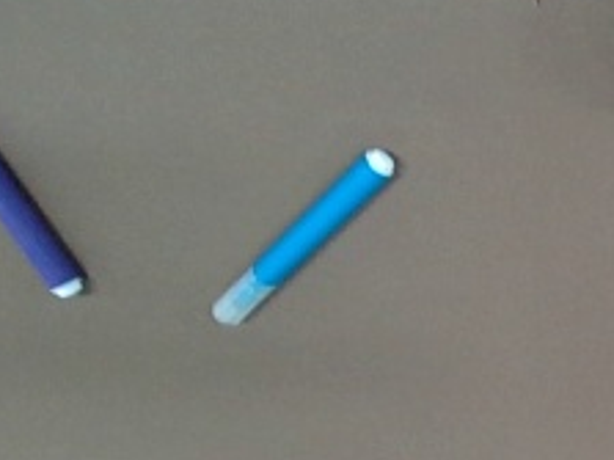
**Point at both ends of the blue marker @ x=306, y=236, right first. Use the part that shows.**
x=389, y=156 and x=219, y=320

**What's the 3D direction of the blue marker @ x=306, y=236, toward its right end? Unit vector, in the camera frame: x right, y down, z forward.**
[0.59, -0.62, -0.51]

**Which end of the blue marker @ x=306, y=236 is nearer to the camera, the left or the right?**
the right end

